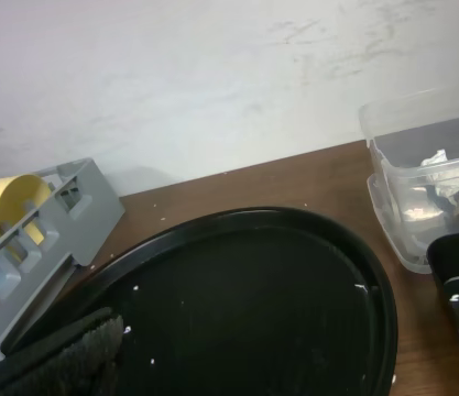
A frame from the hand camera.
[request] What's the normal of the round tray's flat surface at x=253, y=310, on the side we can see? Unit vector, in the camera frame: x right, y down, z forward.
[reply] x=-0.34, y=-0.83, z=-0.44
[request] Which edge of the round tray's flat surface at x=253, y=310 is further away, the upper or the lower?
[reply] upper
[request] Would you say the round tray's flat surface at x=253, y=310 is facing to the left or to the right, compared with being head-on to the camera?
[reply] left
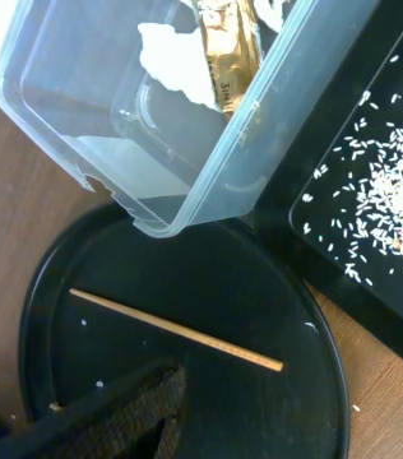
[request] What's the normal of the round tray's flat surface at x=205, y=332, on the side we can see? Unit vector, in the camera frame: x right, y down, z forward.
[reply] x=-0.63, y=0.08, z=-0.77
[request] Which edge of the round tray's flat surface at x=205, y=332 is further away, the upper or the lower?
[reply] lower
